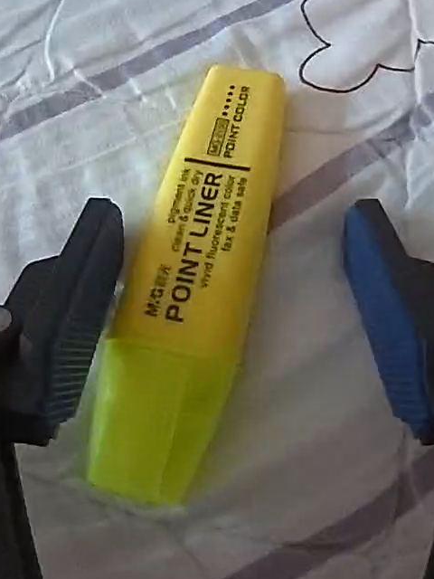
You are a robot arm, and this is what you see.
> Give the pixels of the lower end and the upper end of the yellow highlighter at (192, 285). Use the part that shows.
(138, 500) and (245, 66)
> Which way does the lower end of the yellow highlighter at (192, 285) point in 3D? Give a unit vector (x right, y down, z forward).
(-0.20, 0.92, -0.34)
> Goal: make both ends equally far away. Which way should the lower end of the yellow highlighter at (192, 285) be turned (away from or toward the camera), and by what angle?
Turn it away from the camera by 23°.
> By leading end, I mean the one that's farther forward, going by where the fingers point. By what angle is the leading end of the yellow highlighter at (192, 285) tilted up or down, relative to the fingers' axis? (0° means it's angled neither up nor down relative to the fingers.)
Up by 33°.
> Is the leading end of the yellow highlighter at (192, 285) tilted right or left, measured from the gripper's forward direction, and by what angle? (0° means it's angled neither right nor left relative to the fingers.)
Right by 13°.
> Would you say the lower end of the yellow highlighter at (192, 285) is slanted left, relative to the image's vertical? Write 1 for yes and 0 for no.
1
